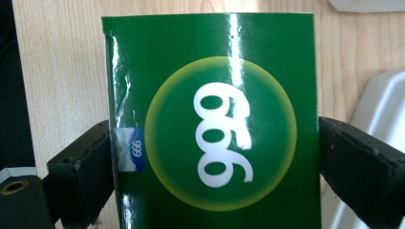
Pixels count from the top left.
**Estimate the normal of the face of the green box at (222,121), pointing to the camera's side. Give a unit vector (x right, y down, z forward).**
[0.06, 0.05, -1.00]

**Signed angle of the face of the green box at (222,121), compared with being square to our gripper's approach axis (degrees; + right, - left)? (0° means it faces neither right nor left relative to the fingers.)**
3

